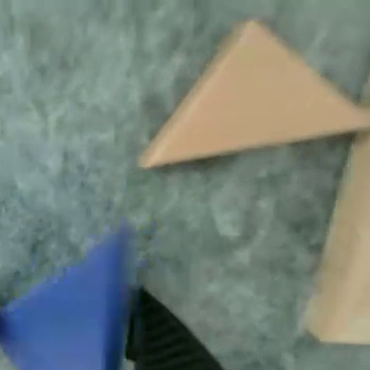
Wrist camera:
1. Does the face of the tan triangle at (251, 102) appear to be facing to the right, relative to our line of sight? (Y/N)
Y
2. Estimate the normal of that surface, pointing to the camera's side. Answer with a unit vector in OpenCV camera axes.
[0.32, 0.26, -0.91]
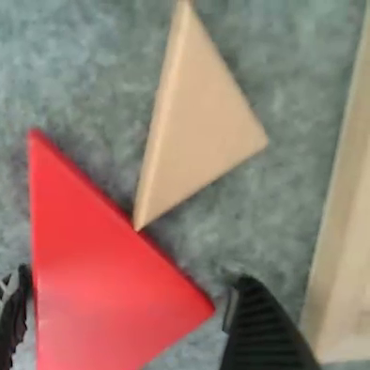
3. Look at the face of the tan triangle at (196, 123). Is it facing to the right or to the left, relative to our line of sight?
right
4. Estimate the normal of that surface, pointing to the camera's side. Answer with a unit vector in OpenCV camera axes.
[0.26, 0.42, -0.87]
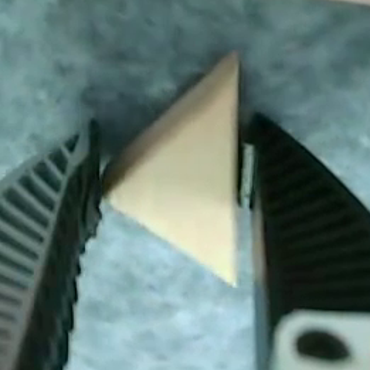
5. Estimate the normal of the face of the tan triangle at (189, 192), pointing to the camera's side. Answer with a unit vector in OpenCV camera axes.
[-0.09, 0.52, -0.85]
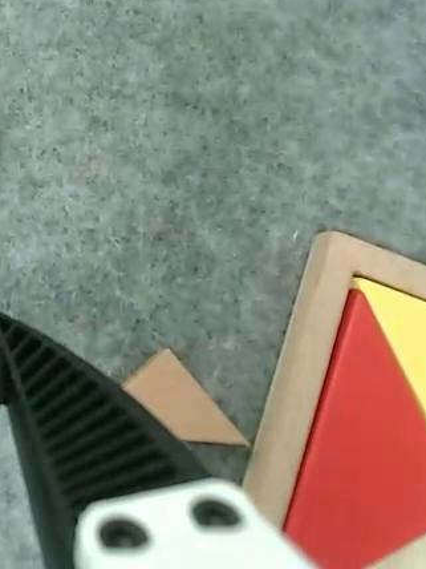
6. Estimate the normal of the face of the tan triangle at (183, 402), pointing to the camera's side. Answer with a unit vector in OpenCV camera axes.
[0.39, 0.04, -0.92]
